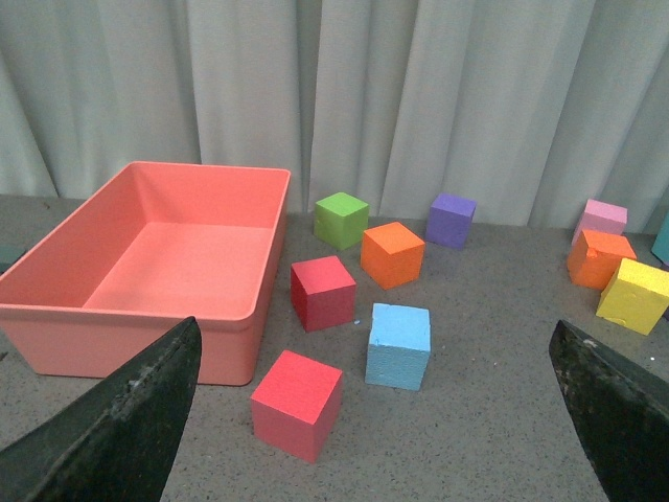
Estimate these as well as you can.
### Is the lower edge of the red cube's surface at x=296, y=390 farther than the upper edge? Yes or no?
No.

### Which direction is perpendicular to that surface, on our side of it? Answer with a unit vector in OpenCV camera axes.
[0.05, -0.81, -0.58]

